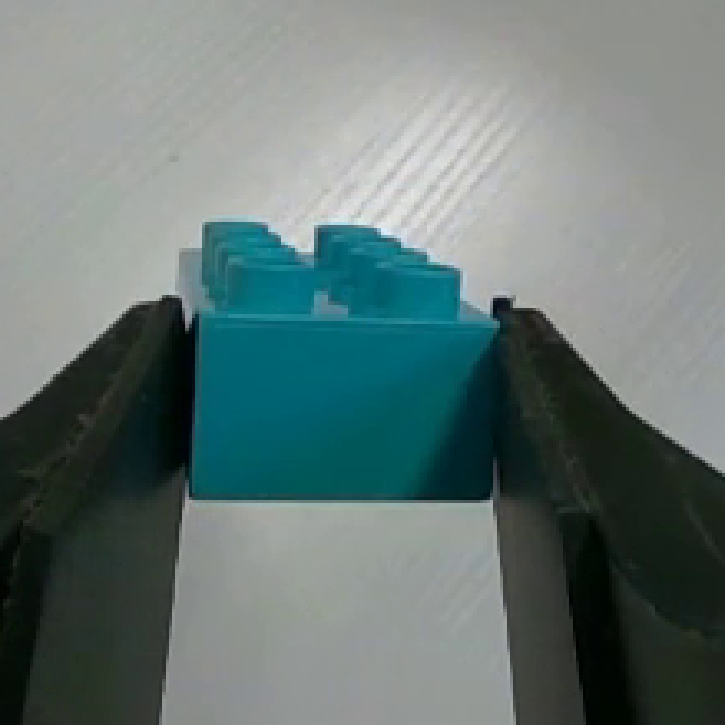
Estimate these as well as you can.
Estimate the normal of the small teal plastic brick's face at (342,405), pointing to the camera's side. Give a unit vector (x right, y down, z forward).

[0.12, 0.25, -0.96]

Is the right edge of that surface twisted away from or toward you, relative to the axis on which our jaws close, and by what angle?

8° away from me

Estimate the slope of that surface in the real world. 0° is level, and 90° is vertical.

24°

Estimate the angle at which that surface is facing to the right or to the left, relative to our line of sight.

6° to the right

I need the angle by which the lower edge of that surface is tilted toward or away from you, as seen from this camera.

16° away from me

